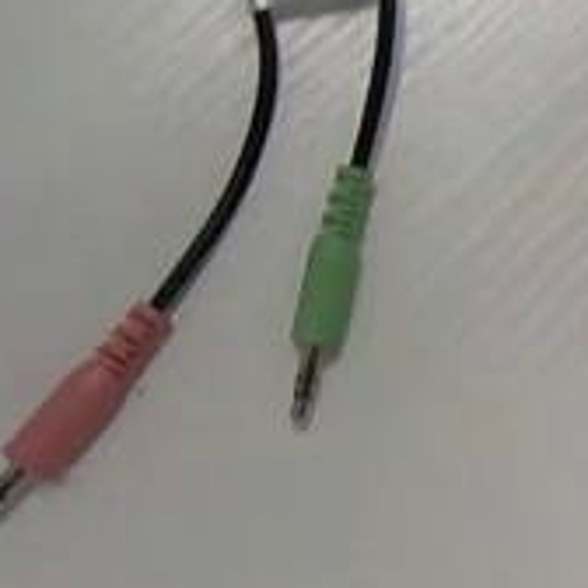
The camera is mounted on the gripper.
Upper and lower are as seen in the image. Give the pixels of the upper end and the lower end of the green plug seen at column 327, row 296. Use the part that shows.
column 357, row 166 and column 298, row 425
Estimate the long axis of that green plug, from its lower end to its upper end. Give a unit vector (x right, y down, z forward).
x=0.22, y=-0.98, z=-0.05
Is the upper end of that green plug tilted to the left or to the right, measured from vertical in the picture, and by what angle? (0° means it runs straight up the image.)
13° right
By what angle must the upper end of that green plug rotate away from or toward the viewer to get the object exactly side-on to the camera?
Turn it 3° away from the viewer
